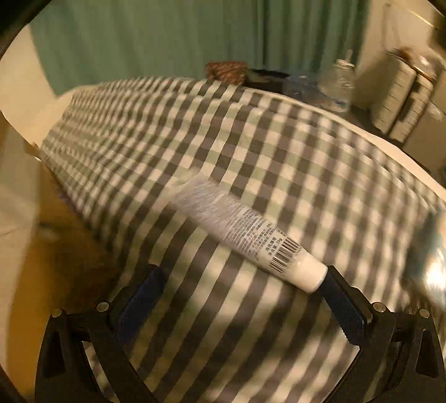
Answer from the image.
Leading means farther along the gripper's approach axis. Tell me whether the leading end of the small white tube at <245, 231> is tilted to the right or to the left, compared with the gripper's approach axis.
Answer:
left
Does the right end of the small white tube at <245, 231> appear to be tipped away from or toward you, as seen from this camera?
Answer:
toward
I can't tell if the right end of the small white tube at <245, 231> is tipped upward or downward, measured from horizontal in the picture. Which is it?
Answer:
down
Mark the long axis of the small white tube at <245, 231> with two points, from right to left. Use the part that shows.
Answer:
<320, 283> and <171, 177>
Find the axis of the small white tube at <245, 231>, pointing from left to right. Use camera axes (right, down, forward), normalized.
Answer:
(0.75, 0.51, -0.42)
